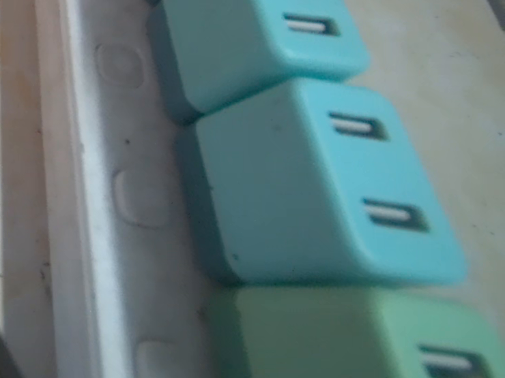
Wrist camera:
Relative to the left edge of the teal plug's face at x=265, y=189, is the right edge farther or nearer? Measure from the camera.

nearer

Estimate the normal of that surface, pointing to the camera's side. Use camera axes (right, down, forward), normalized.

(-0.75, -0.07, -0.66)

